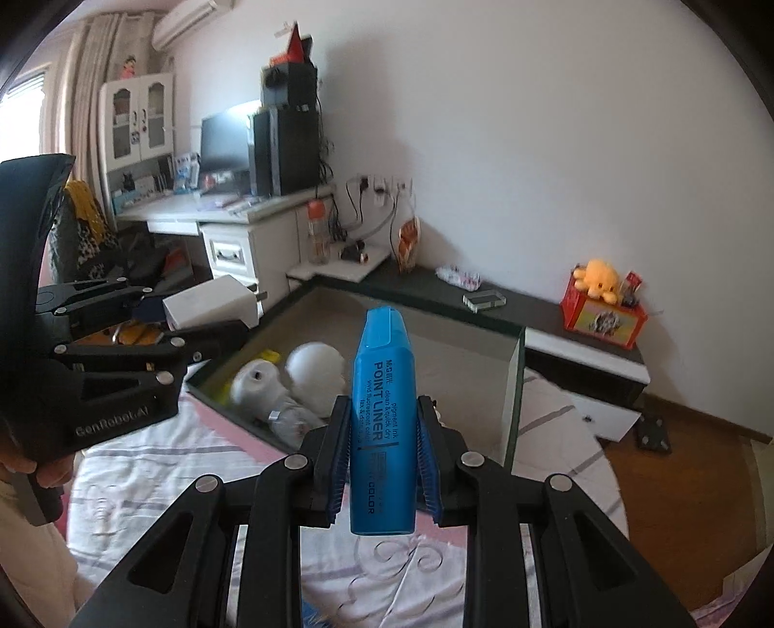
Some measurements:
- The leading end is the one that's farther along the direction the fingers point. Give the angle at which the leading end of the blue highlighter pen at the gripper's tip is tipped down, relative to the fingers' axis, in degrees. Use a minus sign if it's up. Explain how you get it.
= Ends: upper (381,306); lower (381,535)
Axis, lower to upper (right, down, forward): [-0.01, -0.72, 0.70]
Fingers: [-0.02, -0.20, 0.98]
Result: -34
